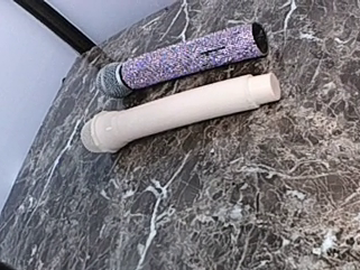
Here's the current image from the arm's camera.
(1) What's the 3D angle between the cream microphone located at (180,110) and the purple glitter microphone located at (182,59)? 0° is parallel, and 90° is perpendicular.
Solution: 7 deg
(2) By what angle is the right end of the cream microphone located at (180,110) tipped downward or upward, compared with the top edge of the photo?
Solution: 16 deg upward
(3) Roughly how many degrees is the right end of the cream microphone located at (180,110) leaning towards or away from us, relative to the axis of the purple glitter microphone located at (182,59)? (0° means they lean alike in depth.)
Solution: 6 deg away from us
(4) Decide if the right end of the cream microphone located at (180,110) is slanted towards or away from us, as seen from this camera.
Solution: towards us
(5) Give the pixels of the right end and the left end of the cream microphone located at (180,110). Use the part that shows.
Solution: (279,86) and (82,141)
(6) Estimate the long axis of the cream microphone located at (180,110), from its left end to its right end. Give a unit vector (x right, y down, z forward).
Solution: (0.82, -0.20, -0.54)
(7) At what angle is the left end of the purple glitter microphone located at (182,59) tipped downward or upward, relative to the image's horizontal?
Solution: 17 deg downward
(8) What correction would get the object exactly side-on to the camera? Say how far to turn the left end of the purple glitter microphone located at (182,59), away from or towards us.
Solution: turn it 38 deg towards us
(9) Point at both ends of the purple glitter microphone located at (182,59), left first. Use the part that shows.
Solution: (99,88) and (267,37)
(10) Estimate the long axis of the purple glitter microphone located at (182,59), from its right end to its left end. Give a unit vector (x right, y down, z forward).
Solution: (-0.77, 0.13, 0.62)
